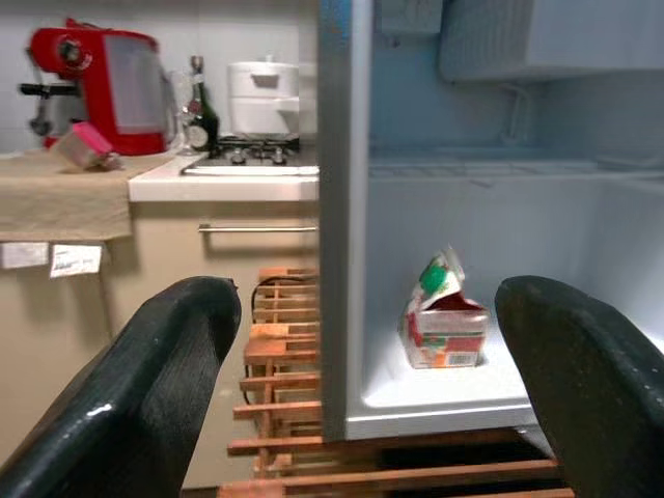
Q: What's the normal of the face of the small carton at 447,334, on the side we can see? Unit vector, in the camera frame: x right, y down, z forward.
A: (0.05, 0.43, -0.90)
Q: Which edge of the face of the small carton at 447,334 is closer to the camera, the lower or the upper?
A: The upper edge.
